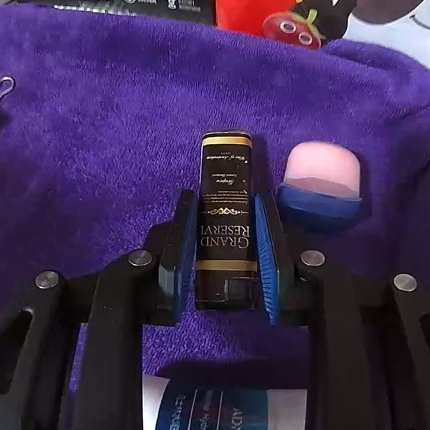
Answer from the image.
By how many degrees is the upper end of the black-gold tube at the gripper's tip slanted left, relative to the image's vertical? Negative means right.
-2
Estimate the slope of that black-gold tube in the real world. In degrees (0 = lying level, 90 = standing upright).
1 degree
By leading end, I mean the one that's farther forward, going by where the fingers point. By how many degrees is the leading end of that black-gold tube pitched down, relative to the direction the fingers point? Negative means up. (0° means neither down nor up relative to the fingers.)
-44
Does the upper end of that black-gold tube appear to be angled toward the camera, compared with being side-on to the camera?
No
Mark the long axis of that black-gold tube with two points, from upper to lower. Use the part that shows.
(228, 131) and (223, 309)
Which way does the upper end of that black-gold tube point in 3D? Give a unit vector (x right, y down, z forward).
x=0.04, y=-0.97, z=0.24
